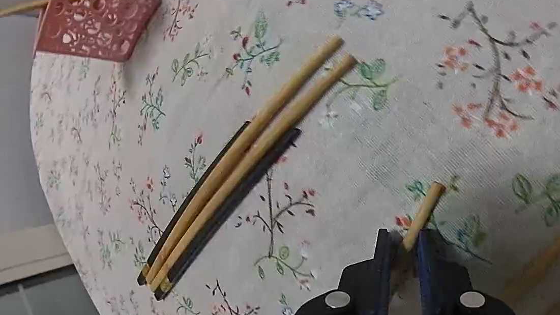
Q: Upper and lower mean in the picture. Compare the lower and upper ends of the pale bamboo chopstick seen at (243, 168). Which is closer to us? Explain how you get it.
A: Ends: upper (353, 56); lower (151, 290)
Axis, lower to upper (right, down, forward): (0.63, -0.62, -0.47)
Result: upper
